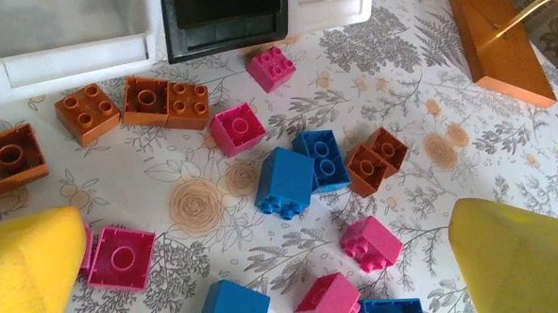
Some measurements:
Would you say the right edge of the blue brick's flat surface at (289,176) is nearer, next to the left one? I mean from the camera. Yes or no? No.
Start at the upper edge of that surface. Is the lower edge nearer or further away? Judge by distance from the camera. Nearer.
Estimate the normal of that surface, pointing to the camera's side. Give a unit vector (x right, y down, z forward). [0.38, -0.40, -0.84]
